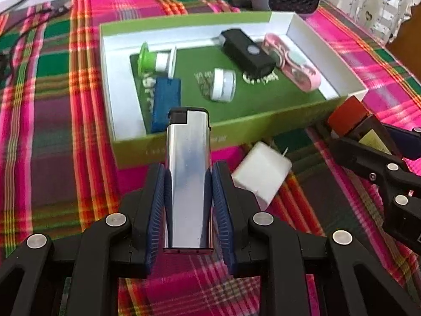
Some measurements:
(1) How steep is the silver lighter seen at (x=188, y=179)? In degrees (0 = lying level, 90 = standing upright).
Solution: 8°
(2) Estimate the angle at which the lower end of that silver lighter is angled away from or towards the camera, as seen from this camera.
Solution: 20° towards the camera
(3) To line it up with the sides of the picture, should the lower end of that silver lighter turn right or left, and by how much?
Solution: turn it 2° right
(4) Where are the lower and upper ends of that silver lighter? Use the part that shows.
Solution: (x=185, y=251) and (x=191, y=107)
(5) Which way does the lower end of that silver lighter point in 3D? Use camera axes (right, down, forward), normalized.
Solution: (0.01, 0.92, -0.40)
